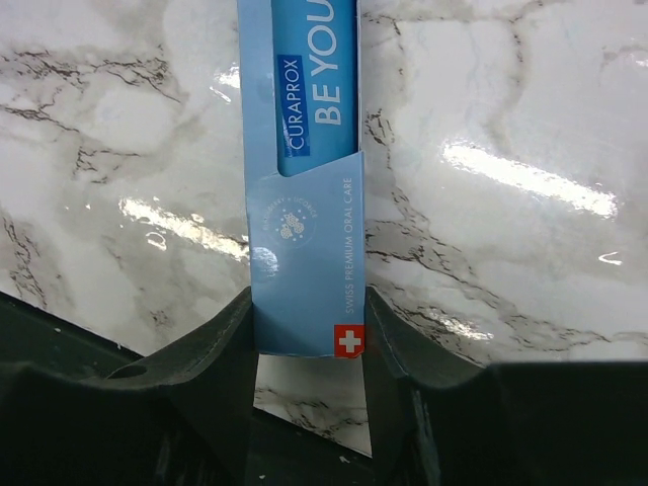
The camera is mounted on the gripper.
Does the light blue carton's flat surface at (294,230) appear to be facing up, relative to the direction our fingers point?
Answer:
Yep.
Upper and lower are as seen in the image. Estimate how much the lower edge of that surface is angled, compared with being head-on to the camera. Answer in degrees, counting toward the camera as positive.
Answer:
-5
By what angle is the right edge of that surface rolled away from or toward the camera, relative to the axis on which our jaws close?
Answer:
Away from the camera by 1°.
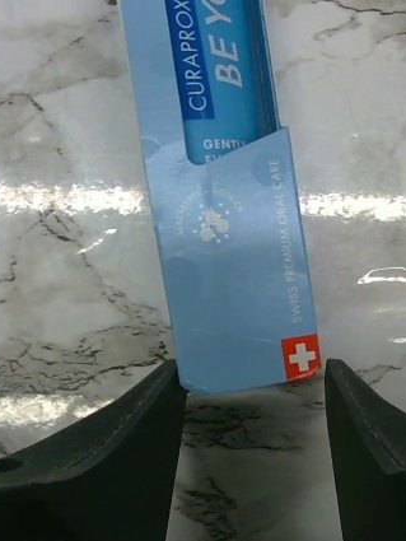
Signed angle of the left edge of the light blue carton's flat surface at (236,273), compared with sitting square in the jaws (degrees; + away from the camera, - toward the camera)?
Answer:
-7
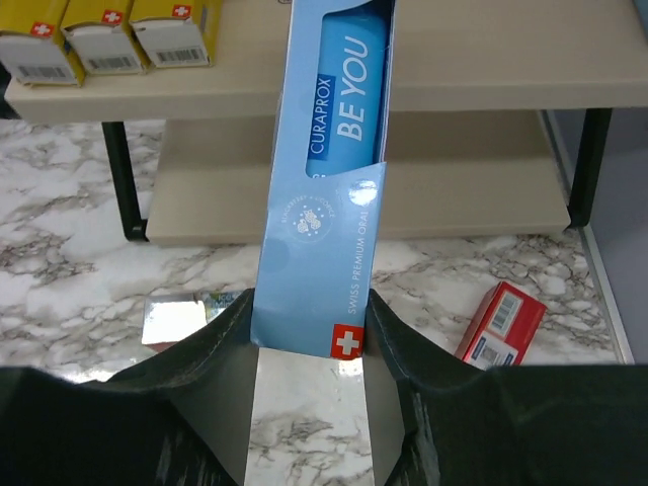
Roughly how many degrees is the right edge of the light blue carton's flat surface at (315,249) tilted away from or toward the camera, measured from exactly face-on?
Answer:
Toward the camera by 1°.
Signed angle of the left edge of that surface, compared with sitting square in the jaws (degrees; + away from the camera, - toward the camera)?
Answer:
0
